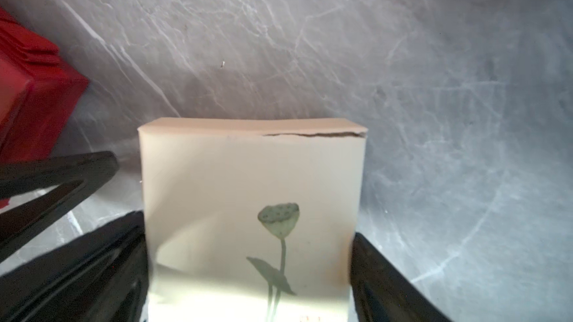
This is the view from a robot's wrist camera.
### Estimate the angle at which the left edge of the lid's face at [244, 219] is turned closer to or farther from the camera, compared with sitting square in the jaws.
0°

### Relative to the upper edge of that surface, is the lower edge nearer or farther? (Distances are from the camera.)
Farther

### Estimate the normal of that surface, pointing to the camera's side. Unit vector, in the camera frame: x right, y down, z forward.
(0.16, 0.29, -0.94)

